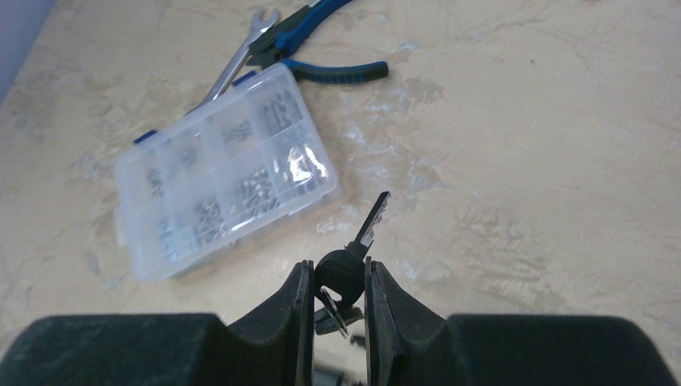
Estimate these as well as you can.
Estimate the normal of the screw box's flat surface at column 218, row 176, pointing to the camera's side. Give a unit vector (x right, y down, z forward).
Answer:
[-0.28, -0.26, -0.92]
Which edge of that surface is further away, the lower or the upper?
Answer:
the upper edge
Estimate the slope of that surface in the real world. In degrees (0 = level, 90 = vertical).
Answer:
0°
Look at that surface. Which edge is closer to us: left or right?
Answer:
the right edge
